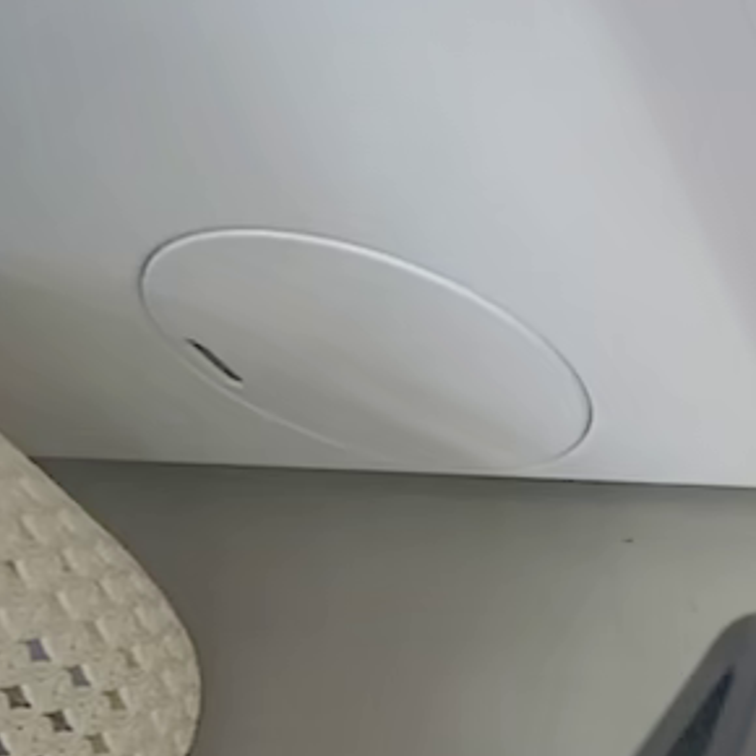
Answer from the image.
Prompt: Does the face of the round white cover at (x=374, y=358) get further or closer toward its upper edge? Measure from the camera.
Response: closer

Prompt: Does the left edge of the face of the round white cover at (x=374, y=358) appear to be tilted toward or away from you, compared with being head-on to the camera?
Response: away from me

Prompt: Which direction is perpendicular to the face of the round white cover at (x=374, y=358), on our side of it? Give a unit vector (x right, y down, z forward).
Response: x=-0.33, y=0.84, z=-0.44

